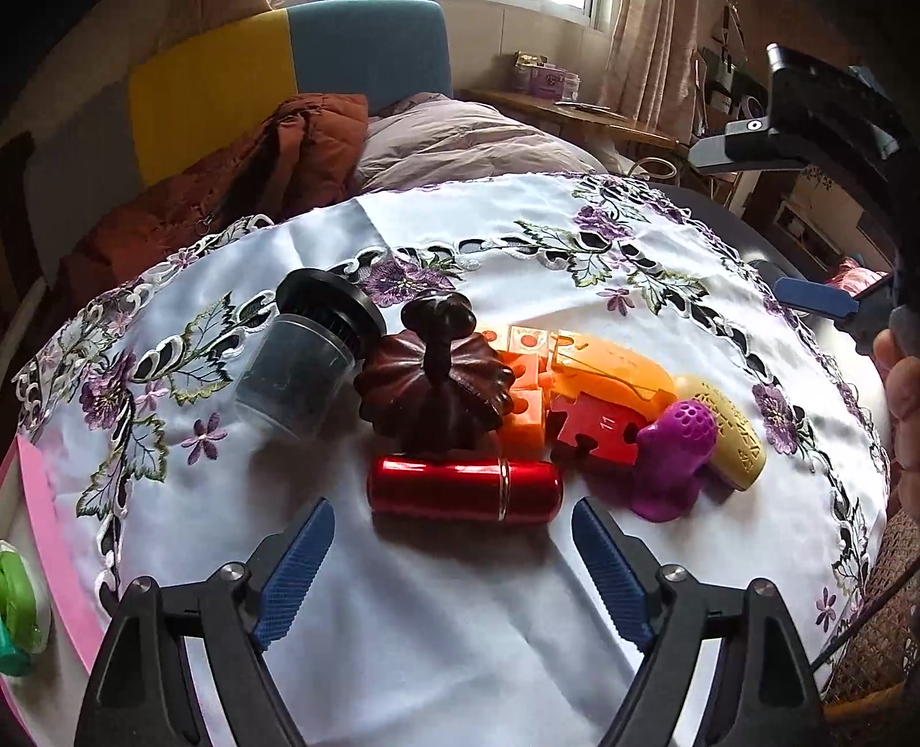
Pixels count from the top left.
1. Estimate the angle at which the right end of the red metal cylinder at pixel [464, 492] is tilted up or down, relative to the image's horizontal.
down by 3 degrees
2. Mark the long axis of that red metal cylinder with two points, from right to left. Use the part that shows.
[562, 495] and [367, 483]
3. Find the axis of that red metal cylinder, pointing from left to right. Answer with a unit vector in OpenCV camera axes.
x=1.00, y=0.06, z=-0.01
